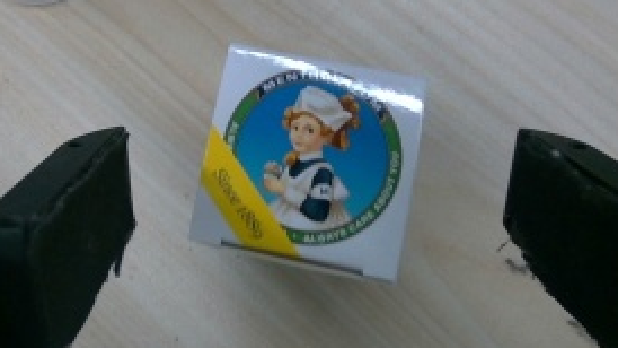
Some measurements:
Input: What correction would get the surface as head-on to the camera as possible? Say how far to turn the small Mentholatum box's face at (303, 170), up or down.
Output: Turn it down by 1°.
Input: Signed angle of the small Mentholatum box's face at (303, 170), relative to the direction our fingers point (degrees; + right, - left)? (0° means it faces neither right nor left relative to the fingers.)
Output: -5
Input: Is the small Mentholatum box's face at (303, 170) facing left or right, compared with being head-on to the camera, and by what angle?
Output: Left by 1°.
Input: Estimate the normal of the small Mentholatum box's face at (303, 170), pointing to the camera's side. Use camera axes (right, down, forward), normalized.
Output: x=-0.01, y=-0.01, z=-1.00
